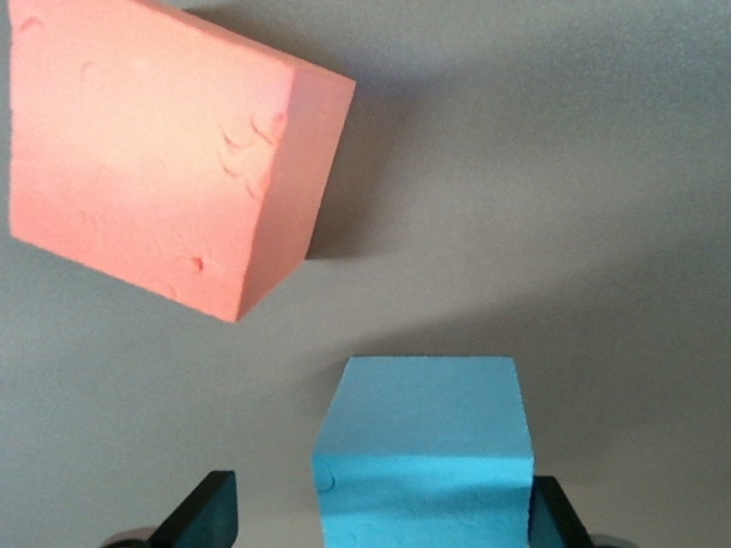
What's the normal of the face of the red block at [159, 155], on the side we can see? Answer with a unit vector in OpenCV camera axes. [-0.19, 0.31, -0.93]
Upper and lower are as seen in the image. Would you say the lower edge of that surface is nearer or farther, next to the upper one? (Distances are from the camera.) Farther.
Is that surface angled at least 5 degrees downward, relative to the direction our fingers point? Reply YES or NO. YES
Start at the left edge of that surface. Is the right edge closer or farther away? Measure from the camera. Closer.
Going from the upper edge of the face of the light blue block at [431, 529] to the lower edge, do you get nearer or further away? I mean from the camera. Further away.
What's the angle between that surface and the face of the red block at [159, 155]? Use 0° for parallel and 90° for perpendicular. 3 degrees.
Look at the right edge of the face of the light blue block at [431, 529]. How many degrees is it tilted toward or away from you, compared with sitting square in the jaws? 4 degrees toward.
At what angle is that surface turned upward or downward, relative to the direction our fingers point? 16 degrees down.
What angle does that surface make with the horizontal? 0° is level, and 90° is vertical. 2 degrees.
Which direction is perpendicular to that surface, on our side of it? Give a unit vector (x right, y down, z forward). [-0.16, 0.28, -0.95]
